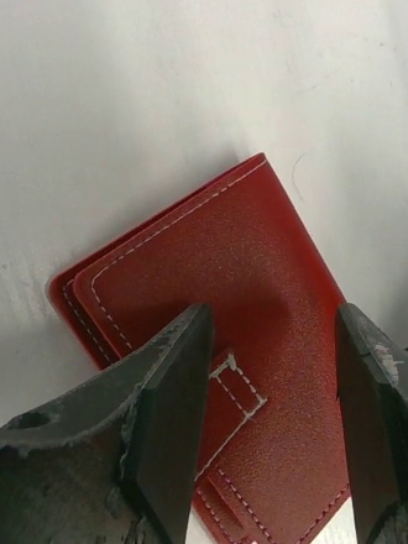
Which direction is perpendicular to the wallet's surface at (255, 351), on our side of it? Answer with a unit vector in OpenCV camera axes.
x=0.38, y=-0.05, z=-0.92

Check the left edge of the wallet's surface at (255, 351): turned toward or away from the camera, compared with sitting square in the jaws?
Toward.

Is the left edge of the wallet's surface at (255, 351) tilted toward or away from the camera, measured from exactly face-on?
Toward.

